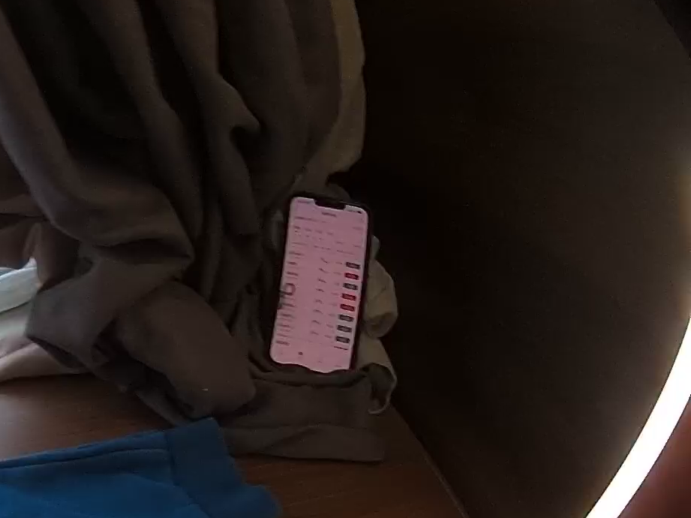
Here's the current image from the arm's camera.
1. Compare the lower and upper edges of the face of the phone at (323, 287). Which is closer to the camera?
the lower edge
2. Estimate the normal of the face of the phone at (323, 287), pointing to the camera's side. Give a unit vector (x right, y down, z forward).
(0.08, -0.22, -0.97)
